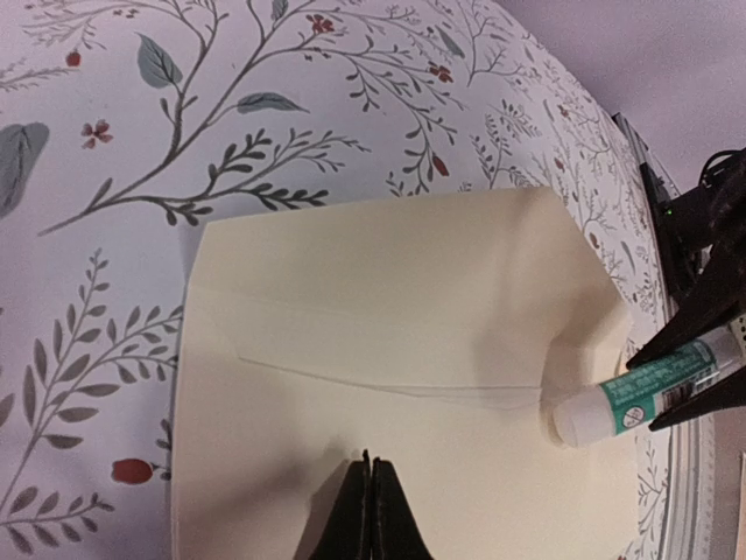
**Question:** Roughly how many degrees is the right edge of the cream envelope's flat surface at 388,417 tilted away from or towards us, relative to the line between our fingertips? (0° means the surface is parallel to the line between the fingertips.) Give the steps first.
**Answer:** Normal (right, down, forward): [0.50, -0.35, -0.79]
Line between the fingertips: [1.00, 0.00, 0.00]
Result: 30 deg away

